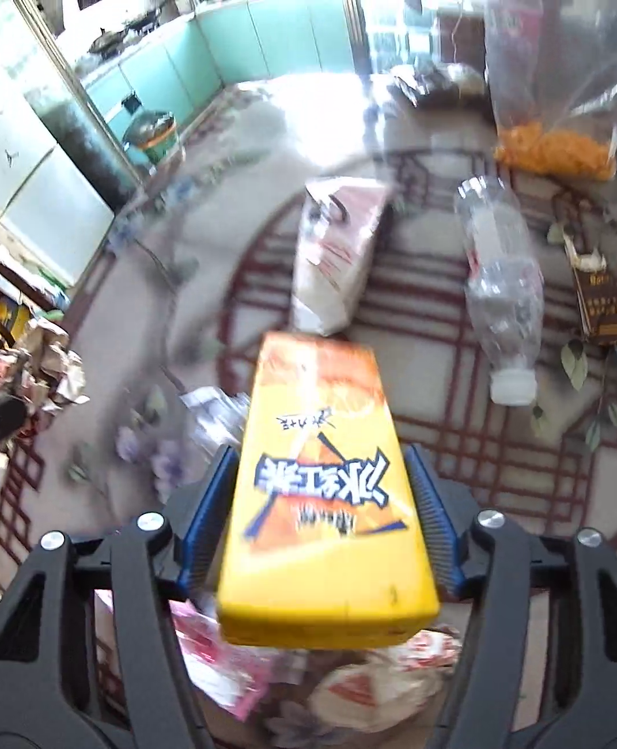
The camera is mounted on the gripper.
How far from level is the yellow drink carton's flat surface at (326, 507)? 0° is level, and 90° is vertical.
41°

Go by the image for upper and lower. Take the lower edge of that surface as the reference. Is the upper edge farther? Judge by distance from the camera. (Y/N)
Y

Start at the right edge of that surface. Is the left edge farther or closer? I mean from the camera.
closer

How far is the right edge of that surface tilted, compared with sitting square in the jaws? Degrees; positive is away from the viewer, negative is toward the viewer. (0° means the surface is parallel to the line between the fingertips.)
7

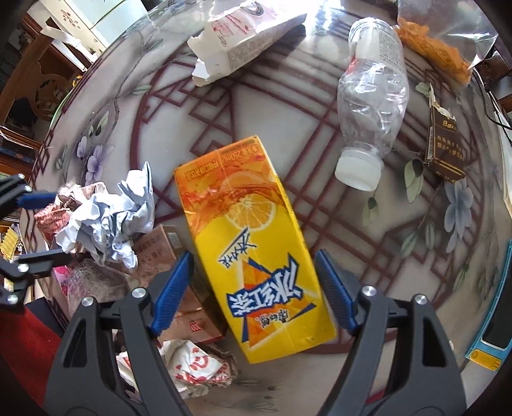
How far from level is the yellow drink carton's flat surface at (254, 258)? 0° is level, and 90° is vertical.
1°

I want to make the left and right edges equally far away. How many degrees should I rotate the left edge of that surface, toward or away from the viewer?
turn it toward the viewer by 7°

